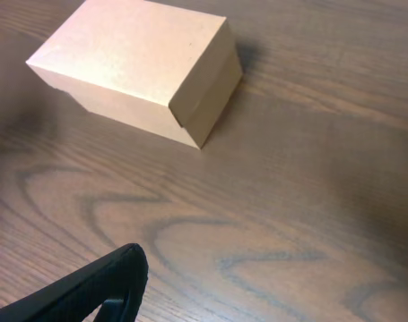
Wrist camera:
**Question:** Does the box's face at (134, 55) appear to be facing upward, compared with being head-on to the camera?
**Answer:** yes

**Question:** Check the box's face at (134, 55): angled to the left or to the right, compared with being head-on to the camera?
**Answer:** left

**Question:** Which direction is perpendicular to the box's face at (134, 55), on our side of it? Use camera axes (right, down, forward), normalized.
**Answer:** x=-0.33, y=-0.40, z=-0.86

